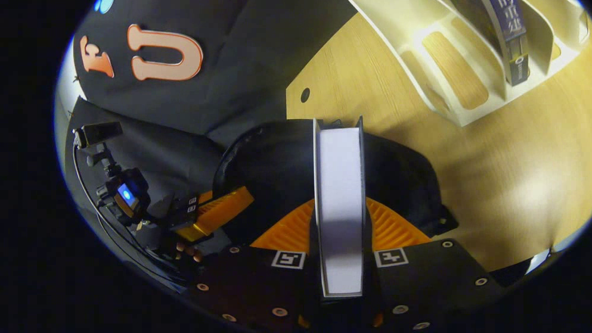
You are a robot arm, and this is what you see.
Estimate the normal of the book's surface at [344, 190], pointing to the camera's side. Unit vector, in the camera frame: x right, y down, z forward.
(-0.28, -0.11, -0.95)
